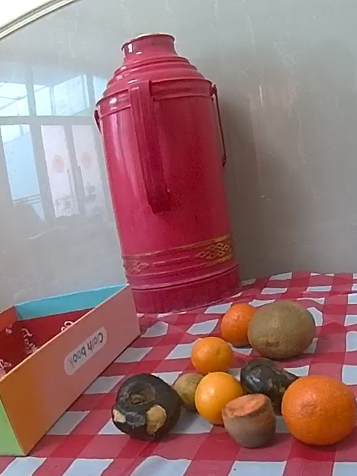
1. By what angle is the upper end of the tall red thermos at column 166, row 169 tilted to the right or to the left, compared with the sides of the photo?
Left by 8°
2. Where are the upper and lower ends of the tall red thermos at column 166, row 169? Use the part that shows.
column 150, row 33 and column 188, row 308
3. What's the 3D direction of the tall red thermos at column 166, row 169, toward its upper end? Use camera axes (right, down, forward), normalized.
(-0.17, -0.98, -0.13)
